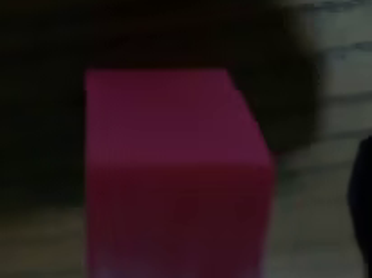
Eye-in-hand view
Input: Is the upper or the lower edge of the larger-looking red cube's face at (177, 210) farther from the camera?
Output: Lower.
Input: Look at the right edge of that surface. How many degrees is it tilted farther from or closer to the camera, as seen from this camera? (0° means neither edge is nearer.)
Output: 7 deg farther.
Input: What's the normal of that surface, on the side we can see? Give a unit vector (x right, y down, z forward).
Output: x=0.12, y=0.54, z=-0.83
